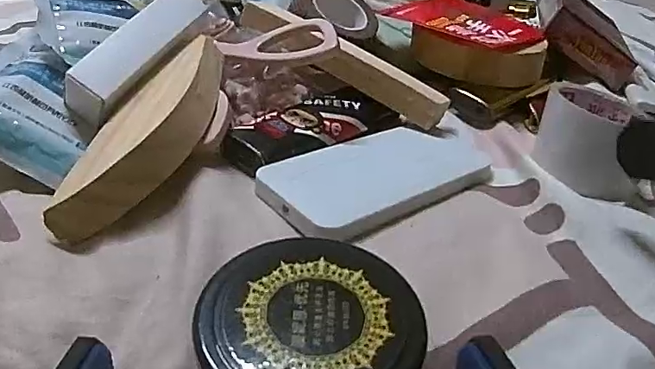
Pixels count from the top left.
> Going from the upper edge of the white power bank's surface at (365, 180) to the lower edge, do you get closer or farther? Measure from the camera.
Closer
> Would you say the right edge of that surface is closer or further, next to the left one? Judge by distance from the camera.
Further
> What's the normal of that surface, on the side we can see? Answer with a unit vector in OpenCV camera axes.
[0.11, -0.83, -0.54]
